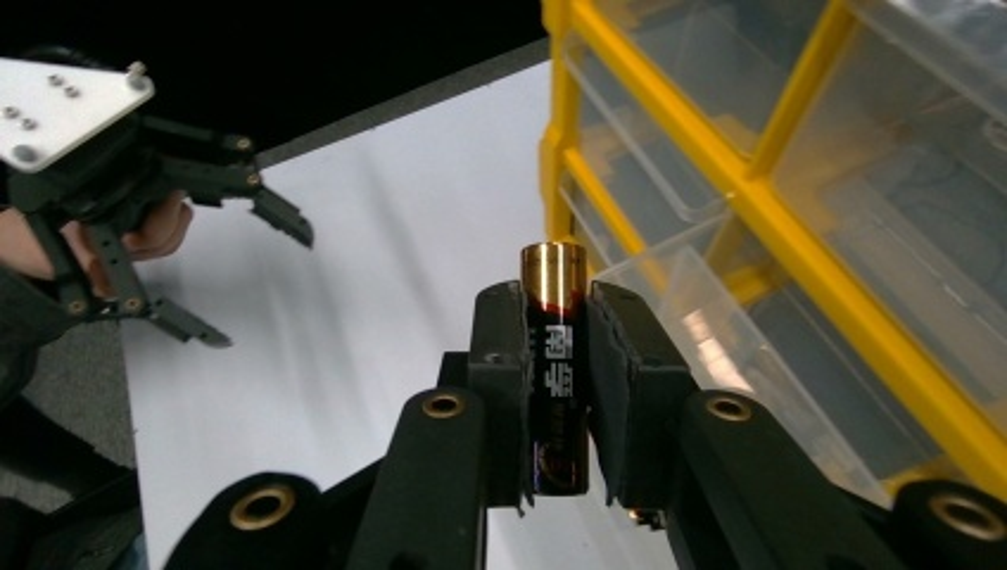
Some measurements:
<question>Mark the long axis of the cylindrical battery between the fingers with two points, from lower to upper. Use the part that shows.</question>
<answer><563, 495> and <555, 243></answer>
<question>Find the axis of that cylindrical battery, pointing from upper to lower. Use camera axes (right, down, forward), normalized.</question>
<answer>[0.00, 0.95, -0.31]</answer>
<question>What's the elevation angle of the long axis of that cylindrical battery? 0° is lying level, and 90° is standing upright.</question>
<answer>10°</answer>
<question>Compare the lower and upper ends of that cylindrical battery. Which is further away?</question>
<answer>upper</answer>
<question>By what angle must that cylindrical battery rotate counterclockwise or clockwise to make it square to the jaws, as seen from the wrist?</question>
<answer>0°</answer>
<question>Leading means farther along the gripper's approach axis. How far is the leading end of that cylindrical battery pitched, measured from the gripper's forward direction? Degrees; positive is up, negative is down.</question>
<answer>54</answer>
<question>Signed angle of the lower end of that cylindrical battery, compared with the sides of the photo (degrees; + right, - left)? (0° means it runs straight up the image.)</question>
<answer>2</answer>
